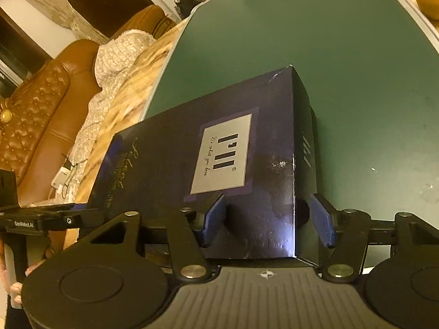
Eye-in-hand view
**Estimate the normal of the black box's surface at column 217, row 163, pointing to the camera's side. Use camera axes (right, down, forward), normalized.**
(-0.54, -0.49, -0.68)

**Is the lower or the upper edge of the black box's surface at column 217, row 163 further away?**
The upper edge.

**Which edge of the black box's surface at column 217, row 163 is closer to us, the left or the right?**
The right edge.

